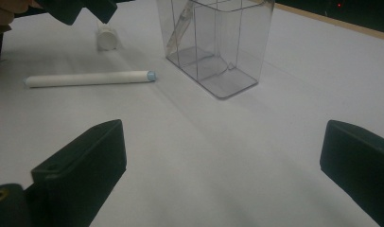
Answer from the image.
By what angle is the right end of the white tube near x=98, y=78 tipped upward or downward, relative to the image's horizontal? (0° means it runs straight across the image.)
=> 3° upward
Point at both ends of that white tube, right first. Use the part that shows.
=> x=155, y=75 and x=24, y=82
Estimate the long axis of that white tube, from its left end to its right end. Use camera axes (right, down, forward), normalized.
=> x=1.00, y=-0.05, z=-0.01
